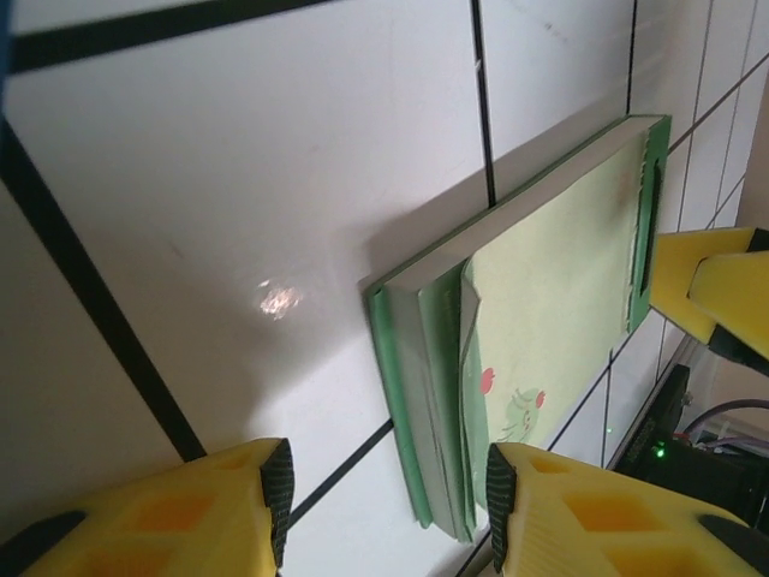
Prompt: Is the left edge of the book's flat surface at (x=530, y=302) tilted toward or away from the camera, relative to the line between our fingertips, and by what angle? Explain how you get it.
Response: Normal (right, down, forward): x=0.70, y=0.24, z=-0.67
Line between the fingertips: x=1.00, y=0.00, z=0.00
Result: 45° toward

